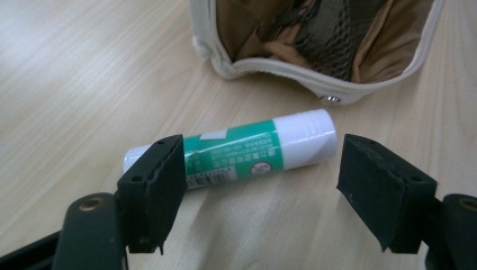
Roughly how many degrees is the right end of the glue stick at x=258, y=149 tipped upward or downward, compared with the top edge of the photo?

13 degrees upward.

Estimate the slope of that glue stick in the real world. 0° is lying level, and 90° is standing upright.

3 degrees.

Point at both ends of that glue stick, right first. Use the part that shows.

x=335, y=131 and x=183, y=166

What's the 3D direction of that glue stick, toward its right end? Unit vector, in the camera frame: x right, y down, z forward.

(0.97, -0.23, -0.05)

